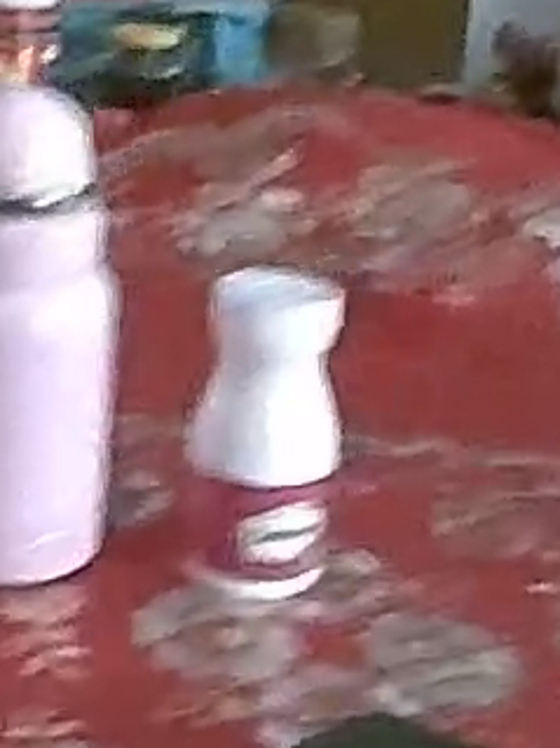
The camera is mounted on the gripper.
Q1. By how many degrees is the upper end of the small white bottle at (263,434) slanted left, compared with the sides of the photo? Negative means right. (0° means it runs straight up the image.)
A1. -5

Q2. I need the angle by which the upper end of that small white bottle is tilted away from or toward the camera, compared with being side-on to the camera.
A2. toward the camera by 4 degrees

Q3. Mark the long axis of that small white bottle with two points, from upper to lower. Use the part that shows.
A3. (277,269) and (248,599)

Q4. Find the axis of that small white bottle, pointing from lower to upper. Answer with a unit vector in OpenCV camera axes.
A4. x=0.09, y=-1.00, z=-0.03

